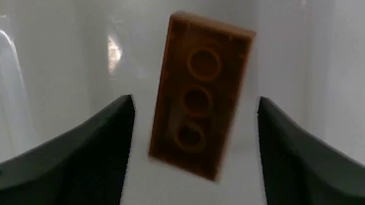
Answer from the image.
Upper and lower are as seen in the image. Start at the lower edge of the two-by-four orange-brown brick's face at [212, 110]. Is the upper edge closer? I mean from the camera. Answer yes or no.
yes
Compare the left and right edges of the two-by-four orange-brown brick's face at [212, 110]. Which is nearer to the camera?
right
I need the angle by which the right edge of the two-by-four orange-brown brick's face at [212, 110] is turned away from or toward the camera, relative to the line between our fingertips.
9° toward
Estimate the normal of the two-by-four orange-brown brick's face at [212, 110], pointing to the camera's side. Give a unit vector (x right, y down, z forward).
[-0.23, 0.25, -0.94]
